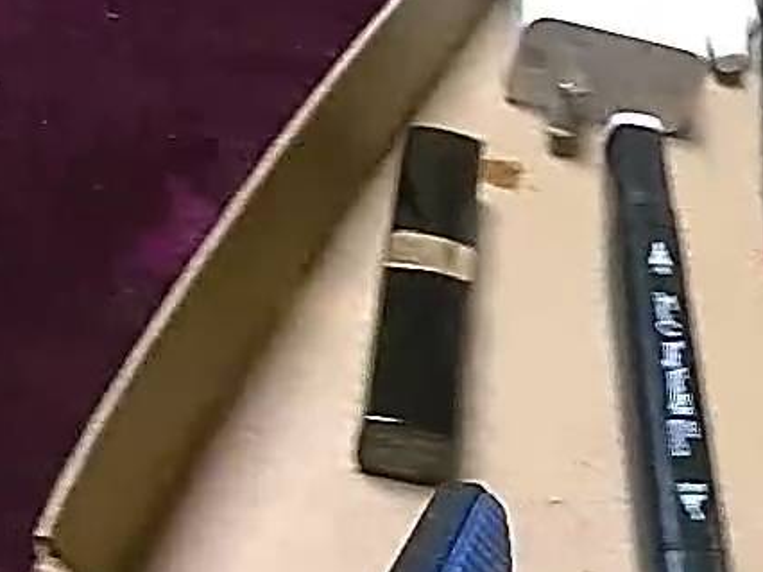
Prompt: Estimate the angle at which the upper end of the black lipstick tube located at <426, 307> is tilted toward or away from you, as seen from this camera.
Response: away from me by 38 degrees

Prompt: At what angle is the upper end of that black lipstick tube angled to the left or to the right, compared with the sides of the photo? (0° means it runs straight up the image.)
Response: to the right by 6 degrees

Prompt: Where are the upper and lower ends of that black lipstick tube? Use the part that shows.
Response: <448, 128> and <410, 485>

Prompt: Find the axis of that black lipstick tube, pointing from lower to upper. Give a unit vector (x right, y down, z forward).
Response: [0.12, -0.79, 0.61]

